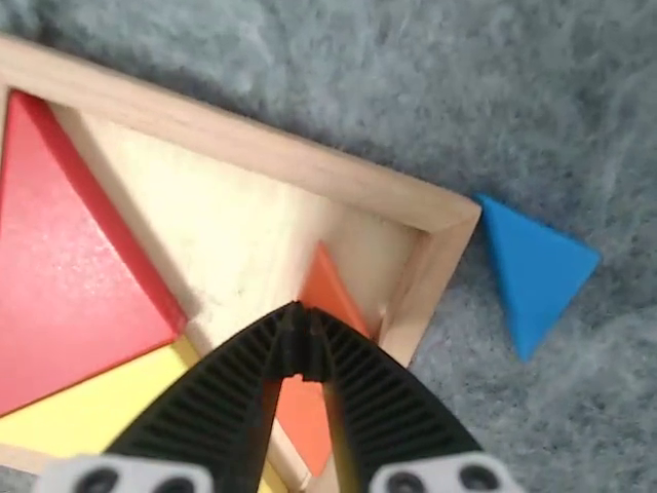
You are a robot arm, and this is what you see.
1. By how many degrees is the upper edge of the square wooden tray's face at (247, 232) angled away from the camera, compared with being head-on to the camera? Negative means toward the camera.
-21
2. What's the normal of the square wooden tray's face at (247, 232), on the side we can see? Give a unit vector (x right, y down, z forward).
x=-0.02, y=0.38, z=-0.92
